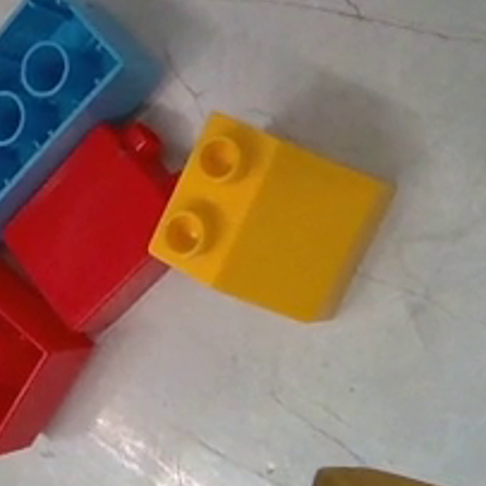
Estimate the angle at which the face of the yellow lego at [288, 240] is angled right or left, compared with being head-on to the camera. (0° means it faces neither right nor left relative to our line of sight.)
Right by 25 degrees
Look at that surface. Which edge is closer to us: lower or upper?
Upper
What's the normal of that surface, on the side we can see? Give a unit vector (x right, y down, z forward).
[0.37, 0.30, -0.88]
